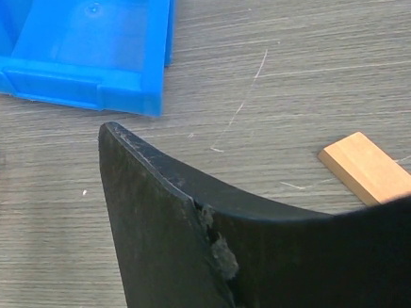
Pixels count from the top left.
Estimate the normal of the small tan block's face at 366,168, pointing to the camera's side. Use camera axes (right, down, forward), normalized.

(0.08, -0.40, -0.92)

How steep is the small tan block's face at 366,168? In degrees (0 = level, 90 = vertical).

2°

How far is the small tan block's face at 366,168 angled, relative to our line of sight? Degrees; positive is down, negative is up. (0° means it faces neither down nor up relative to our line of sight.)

-24

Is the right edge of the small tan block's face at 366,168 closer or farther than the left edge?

Farther

